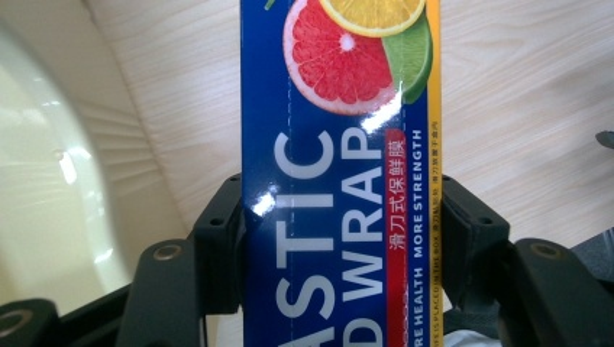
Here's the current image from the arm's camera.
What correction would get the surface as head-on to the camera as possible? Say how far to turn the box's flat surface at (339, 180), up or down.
Turn it up by 1 degree

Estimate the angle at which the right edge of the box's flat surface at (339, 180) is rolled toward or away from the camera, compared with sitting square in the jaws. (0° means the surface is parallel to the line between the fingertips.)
Away by 2 degrees

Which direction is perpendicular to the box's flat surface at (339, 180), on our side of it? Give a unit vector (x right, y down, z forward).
(0.03, -0.01, -1.00)

